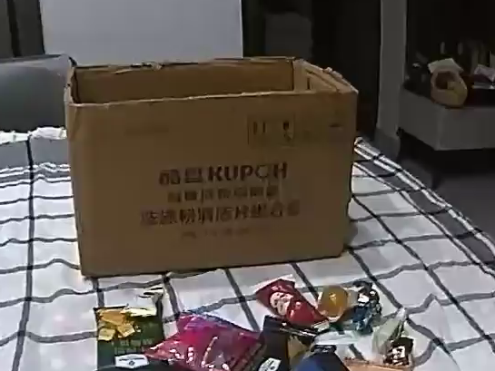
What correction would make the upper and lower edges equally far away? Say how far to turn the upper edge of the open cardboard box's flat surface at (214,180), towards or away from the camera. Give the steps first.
Normal (right, down, forward): (0.24, 0.41, -0.88)
Result: turn it away from the camera by 24 degrees
